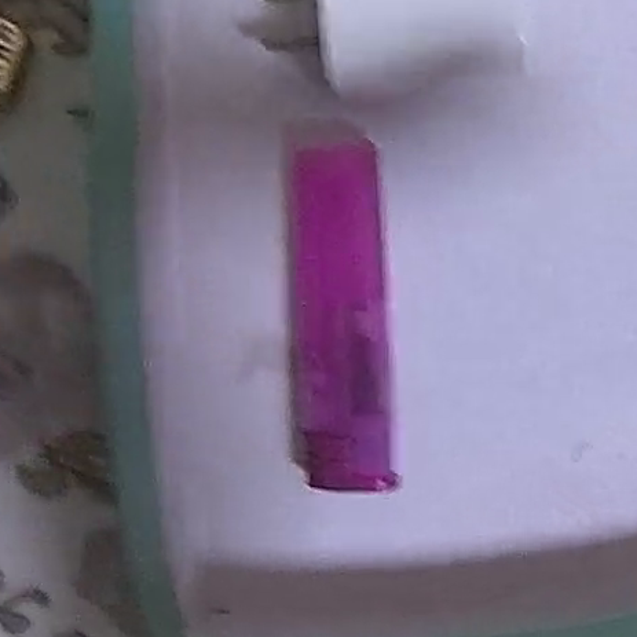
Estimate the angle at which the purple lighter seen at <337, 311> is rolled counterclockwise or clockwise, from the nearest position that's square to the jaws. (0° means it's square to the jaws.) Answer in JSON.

{"direction": "counterclockwise", "degrees": 4}

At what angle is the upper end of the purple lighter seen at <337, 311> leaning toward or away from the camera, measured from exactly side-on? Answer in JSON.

{"direction": "toward", "degrees": 3}

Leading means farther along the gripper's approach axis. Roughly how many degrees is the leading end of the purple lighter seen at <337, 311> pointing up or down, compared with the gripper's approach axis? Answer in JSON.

{"direction": "up", "degrees": 49}

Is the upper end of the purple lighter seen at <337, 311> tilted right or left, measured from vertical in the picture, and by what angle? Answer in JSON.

{"direction": "left", "degrees": 3}

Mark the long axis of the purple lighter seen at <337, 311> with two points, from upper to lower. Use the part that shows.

<328, 125> and <346, 495>

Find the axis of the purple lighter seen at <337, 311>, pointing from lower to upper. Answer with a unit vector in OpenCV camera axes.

[-0.04, -1.00, -0.06]

